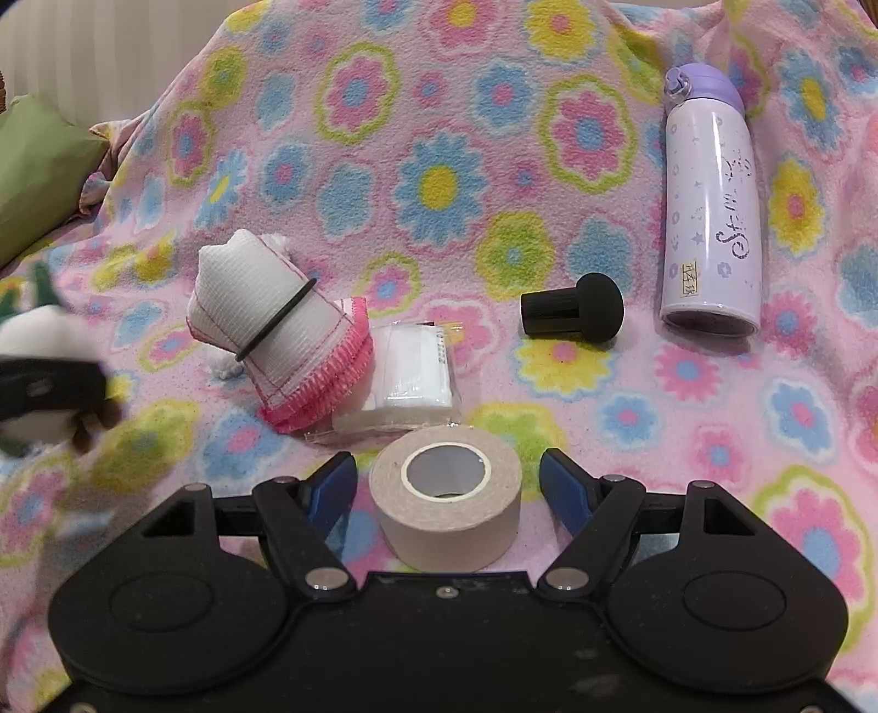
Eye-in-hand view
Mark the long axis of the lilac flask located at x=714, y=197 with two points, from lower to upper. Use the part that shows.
x=713, y=334 and x=695, y=62

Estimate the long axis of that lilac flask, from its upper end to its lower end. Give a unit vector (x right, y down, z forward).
[-0.19, 0.98, -0.08]

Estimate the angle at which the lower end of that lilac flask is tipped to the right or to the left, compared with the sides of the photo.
4° right

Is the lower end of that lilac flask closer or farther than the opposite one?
Closer

